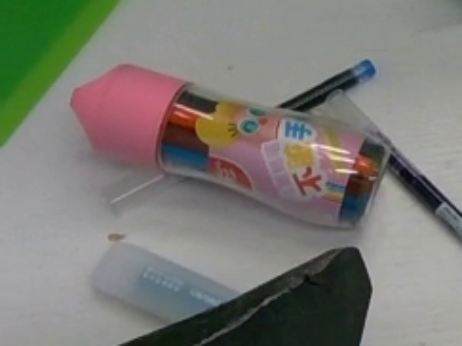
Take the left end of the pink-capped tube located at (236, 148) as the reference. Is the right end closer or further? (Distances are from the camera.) closer
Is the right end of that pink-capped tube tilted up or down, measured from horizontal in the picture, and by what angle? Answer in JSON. {"direction": "down", "degrees": 17}
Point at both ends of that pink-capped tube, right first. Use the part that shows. (377, 192) and (71, 97)
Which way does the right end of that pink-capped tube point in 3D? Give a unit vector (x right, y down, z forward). [0.93, 0.31, -0.22]
